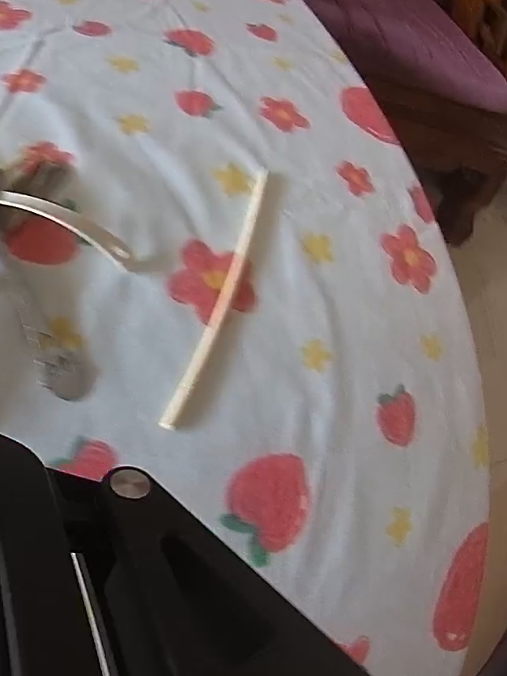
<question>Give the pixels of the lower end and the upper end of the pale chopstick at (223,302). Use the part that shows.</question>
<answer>(165,428) and (264,170)</answer>
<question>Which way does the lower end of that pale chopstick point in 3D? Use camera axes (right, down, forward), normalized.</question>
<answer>(-0.28, 0.78, -0.56)</answer>
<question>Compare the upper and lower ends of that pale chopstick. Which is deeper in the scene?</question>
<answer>Upper</answer>
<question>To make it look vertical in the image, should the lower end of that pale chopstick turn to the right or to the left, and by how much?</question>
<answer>Turn it 21° right</answer>
